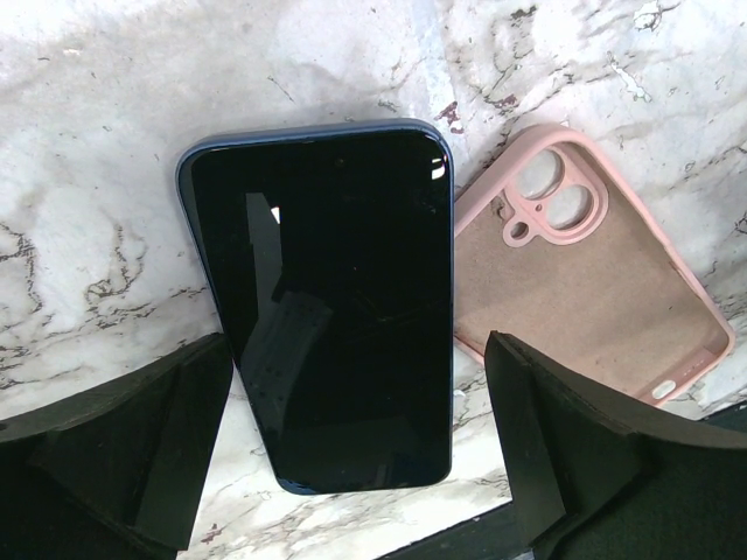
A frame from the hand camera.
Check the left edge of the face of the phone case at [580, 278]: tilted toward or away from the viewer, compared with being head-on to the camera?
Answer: Toward
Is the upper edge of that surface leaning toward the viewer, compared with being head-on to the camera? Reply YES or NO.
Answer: YES
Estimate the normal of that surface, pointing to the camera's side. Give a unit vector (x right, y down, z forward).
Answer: x=0.21, y=0.51, z=-0.83
